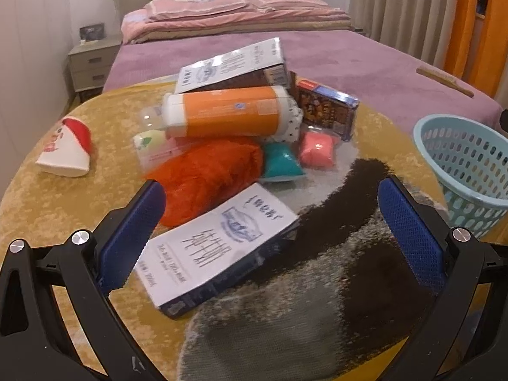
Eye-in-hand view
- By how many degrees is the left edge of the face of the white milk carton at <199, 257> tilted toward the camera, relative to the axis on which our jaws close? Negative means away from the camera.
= 3
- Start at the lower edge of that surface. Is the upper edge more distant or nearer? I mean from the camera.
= More distant
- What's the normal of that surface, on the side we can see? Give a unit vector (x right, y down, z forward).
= (0.03, -0.70, -0.71)
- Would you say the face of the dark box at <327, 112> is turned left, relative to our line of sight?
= Yes
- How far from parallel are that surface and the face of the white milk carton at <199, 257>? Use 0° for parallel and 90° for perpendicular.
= 84 degrees
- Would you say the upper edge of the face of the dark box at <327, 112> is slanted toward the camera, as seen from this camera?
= Yes
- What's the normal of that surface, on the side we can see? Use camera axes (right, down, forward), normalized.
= (-0.62, 0.61, -0.49)
